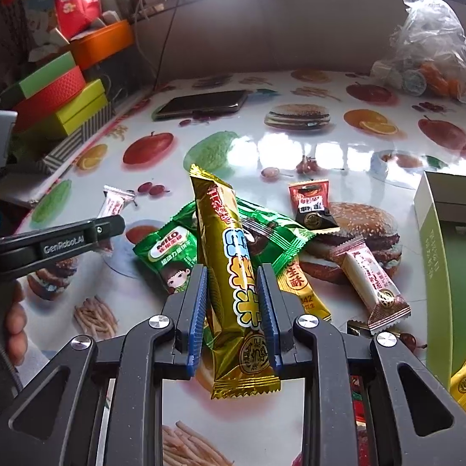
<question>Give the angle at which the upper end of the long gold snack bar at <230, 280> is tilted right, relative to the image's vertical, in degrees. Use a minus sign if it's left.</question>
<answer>-10</answer>
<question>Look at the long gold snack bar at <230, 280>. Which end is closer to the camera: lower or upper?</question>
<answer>lower</answer>
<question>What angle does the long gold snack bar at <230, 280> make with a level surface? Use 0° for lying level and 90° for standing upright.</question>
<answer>6°</answer>
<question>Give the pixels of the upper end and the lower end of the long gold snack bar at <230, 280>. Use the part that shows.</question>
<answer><210, 162> and <250, 396></answer>
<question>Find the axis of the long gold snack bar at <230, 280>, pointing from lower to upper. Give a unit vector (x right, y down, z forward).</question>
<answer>(-0.16, -0.82, 0.55)</answer>
